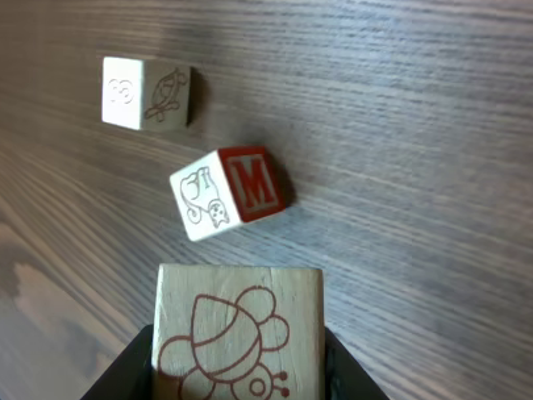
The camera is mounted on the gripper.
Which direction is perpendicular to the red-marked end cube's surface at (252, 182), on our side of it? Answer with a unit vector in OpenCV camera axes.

x=0.73, y=-0.30, z=-0.62

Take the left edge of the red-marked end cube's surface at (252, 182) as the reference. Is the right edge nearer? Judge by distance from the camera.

No

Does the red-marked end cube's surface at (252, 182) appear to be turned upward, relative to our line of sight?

Yes

